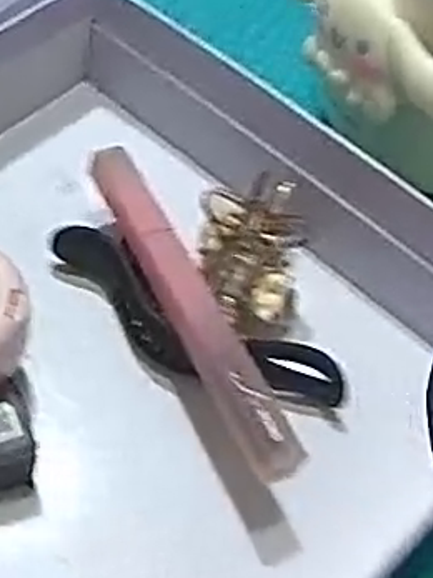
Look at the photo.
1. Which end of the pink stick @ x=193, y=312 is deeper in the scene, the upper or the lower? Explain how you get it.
Ends: lower x=284, y=474; upper x=101, y=149
Axis, upper to lower (right, down, forward): [0.45, 0.76, -0.47]
Result: Upper.
